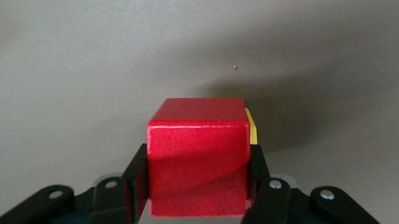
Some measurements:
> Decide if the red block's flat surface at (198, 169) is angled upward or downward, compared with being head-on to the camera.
Down
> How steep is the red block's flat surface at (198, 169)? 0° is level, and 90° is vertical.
4 degrees
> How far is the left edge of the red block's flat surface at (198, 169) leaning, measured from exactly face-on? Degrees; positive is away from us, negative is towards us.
4
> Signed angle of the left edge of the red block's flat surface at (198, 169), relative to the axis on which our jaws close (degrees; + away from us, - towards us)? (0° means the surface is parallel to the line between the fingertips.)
0
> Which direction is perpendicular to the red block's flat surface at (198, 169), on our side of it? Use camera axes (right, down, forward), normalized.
(-0.07, 0.28, -0.96)
